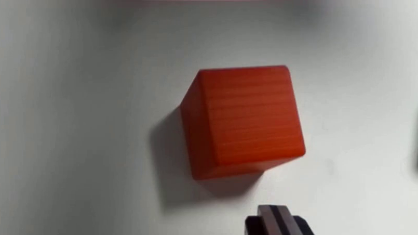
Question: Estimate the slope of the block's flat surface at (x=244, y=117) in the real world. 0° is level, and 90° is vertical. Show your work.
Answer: Normal (right, down, forward): x=0.25, y=-0.30, z=-0.92
Up: x=0.26, y=-0.33, z=-0.91
Result: 2 degrees

